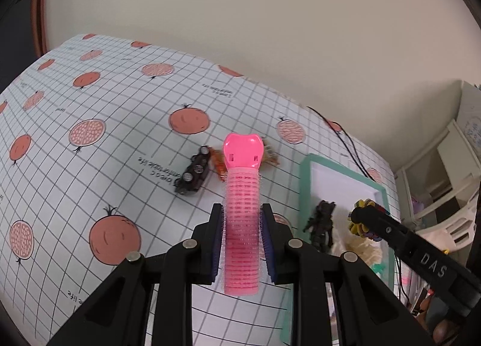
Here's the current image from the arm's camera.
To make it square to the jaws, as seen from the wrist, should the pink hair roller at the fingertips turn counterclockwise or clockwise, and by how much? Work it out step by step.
Ends: upper (x=242, y=132); lower (x=239, y=296)
Axis, lower to upper (right, down, forward): [0.02, -0.97, 0.26]
Fingers: [-0.02, -0.32, 0.95]
Result: turn it 1° counterclockwise
